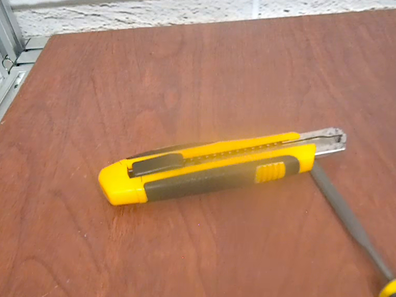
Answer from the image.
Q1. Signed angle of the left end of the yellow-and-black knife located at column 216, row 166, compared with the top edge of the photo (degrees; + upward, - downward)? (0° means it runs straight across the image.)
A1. -9

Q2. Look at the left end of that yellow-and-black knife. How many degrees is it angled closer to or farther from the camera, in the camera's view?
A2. 11° closer to the camera

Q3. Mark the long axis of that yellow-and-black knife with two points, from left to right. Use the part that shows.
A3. column 99, row 185 and column 346, row 145

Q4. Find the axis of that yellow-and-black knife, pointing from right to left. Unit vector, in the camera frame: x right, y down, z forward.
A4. (-0.98, 0.14, -0.13)

